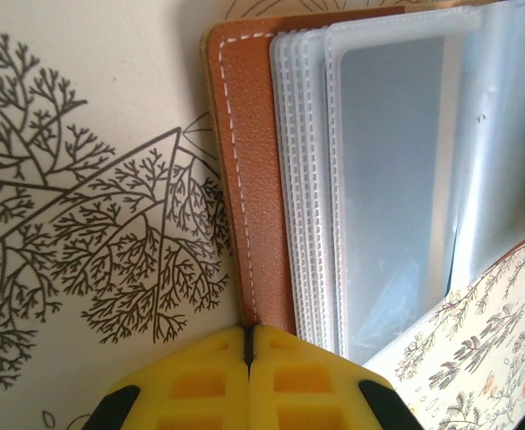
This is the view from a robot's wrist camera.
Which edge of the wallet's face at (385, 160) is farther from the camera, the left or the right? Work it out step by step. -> Normal (right, down, forward): (0.62, 0.24, -0.75)
Result: the right edge
